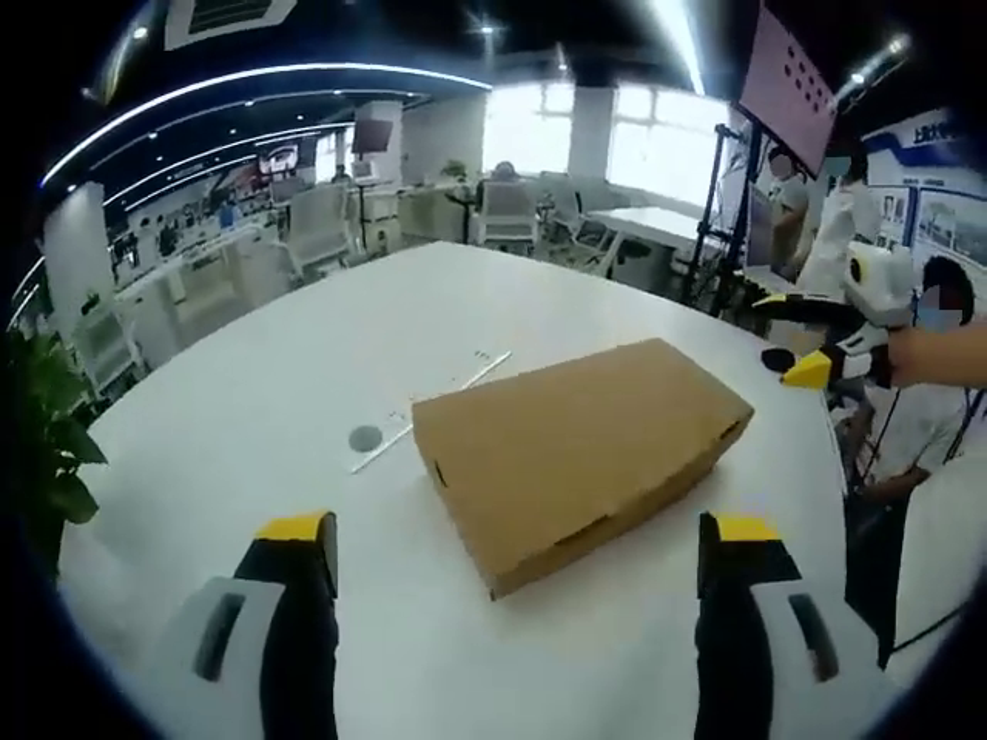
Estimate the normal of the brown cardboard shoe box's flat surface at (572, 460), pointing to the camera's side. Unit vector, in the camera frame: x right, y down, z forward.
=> [0.02, -0.80, -0.59]
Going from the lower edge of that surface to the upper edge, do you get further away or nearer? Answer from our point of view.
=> further away
